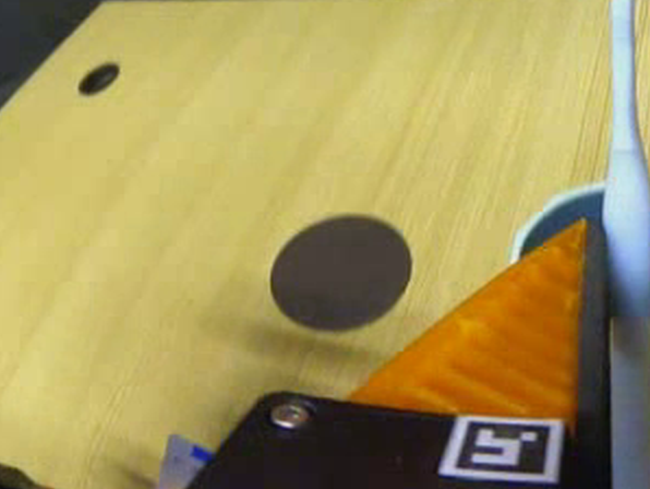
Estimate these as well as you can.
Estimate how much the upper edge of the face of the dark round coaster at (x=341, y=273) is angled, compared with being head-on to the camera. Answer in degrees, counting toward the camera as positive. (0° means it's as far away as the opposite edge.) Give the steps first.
Normal (right, down, forward): x=-0.47, y=-0.48, z=-0.74
Result: -30
